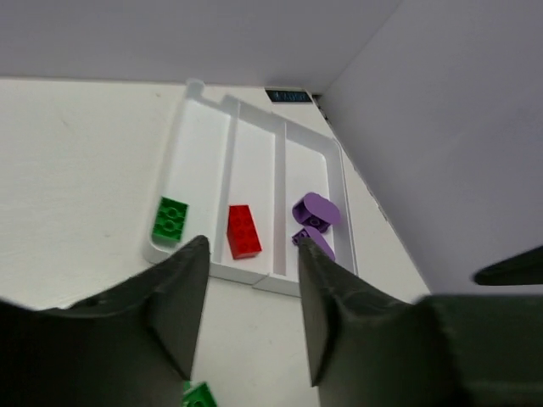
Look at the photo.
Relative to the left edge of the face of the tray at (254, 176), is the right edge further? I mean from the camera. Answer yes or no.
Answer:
yes
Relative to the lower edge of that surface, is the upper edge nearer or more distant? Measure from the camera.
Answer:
more distant
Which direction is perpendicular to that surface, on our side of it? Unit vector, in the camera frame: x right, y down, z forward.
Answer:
(0.49, -0.48, -0.73)
